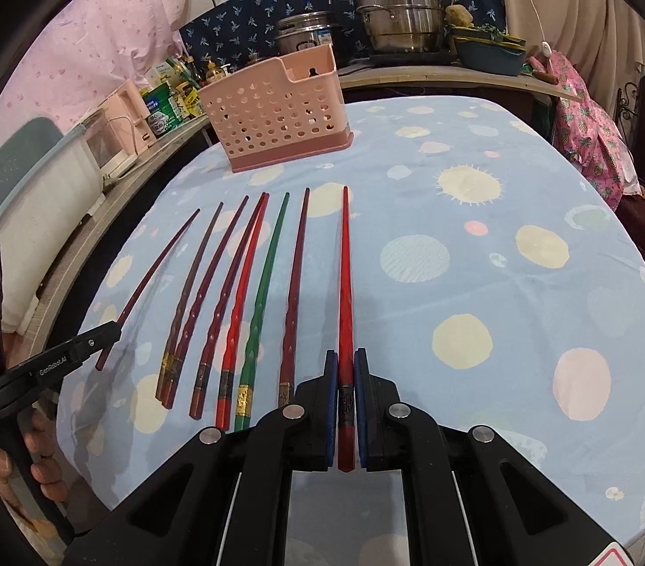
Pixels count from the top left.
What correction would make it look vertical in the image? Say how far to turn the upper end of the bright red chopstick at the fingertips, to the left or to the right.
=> 0°
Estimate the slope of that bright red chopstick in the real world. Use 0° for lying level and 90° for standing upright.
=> 11°
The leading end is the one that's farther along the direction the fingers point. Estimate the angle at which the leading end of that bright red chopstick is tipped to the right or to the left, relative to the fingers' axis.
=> to the left by 1°
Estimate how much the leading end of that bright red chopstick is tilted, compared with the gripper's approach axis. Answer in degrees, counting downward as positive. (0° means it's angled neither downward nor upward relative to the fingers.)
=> -28
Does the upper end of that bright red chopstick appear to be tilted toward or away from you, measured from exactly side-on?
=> away from me
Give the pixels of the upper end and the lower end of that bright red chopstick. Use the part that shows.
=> (345,186) and (346,472)
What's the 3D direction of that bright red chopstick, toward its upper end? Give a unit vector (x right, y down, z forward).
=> (0.06, -0.65, 0.75)
